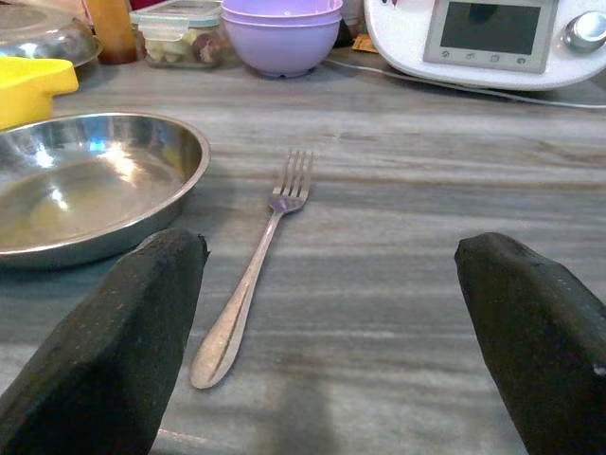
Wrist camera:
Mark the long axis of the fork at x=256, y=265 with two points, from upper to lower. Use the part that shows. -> x=307, y=151 and x=200, y=390
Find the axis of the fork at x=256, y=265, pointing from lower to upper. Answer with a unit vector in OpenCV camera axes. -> (0.22, -0.61, 0.76)
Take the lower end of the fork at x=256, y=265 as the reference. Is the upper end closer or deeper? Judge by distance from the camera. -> deeper
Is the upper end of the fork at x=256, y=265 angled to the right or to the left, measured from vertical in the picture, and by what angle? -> right by 24 deg
